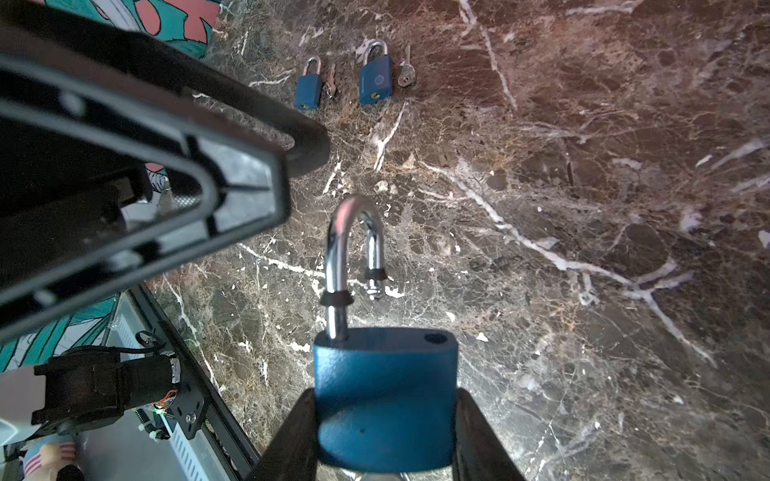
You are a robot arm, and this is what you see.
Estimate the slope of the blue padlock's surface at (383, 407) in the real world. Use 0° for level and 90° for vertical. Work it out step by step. Normal (right, down, forward): x=-0.01, y=0.10, z=-1.00
Up: x=-0.49, y=-0.14, z=-0.86
Result: 32 deg.
